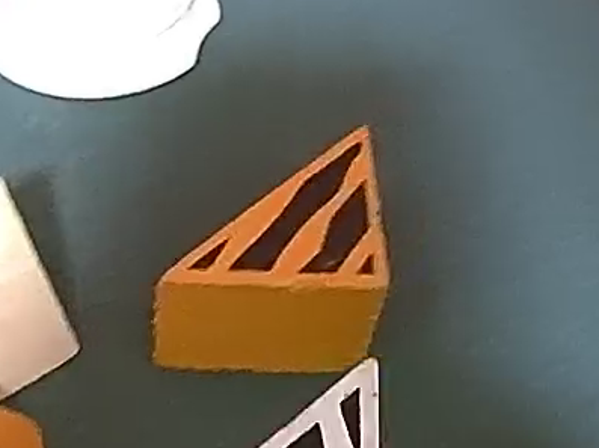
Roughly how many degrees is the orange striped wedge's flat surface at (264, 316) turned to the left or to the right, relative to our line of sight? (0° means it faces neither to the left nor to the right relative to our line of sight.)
right by 4°
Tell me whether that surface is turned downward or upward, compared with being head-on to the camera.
down
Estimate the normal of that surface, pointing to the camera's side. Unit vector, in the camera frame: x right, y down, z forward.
x=0.07, y=0.75, z=-0.65
